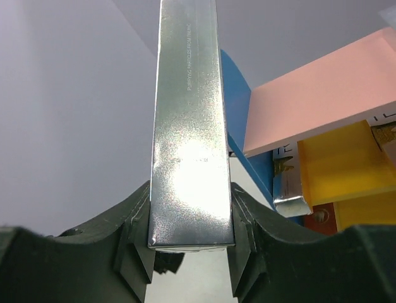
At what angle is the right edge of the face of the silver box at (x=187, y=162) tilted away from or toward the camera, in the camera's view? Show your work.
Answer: Normal (right, down, forward): x=0.08, y=-0.40, z=-0.92
Result: away by 2°
